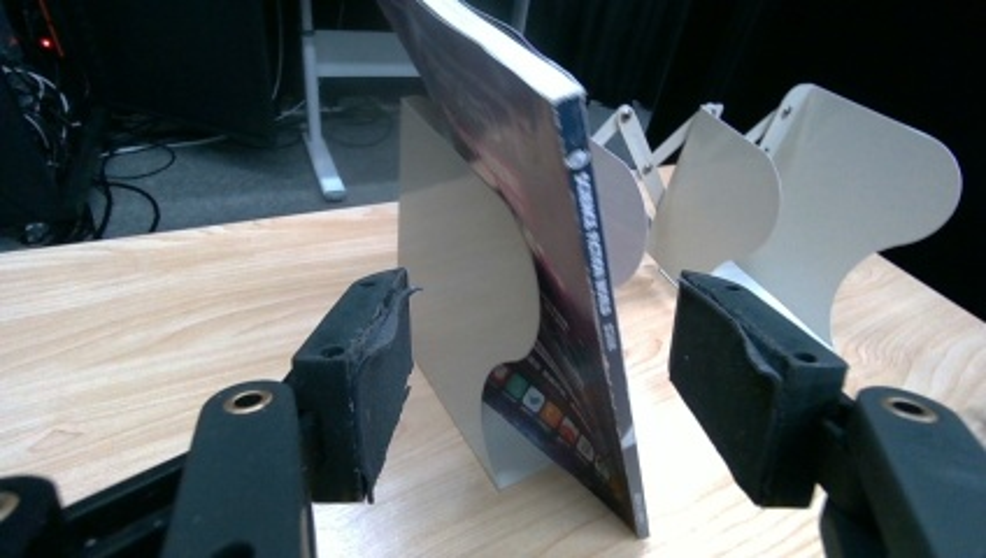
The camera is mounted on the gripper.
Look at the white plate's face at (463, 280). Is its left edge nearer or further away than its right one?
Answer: further away
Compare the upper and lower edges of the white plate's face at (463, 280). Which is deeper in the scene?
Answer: the lower edge
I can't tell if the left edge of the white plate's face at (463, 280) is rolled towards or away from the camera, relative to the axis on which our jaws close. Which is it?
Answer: away from the camera
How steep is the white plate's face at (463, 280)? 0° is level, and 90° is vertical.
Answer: 90°
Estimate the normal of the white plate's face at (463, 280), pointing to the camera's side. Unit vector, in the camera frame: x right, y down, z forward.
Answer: x=-0.86, y=0.24, z=-0.46
